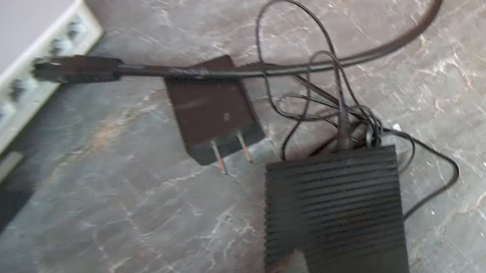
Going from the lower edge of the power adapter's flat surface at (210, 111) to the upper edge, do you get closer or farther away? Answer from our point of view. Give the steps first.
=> Normal (right, down, forward): x=-0.29, y=-0.39, z=-0.88
Result: Farther away.
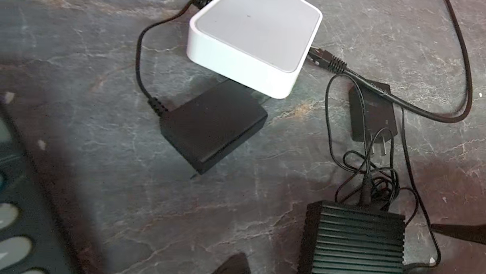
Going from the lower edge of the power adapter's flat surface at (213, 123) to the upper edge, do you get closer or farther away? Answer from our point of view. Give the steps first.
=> Normal (right, down, forward): x=0.14, y=-0.33, z=-0.93
Result: Farther away.
